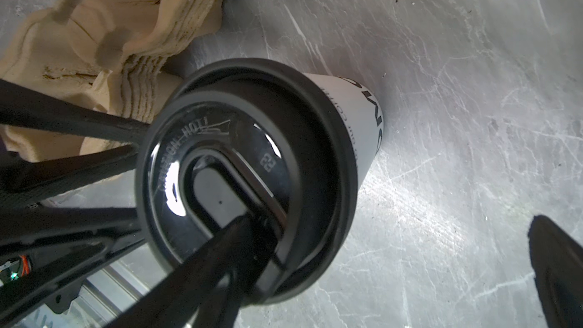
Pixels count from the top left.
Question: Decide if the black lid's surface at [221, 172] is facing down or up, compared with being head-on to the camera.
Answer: down

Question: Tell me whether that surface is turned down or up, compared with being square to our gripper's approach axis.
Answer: up

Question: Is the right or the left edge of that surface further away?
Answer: left

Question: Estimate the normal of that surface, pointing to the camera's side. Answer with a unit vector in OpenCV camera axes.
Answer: x=-0.52, y=0.27, z=-0.81

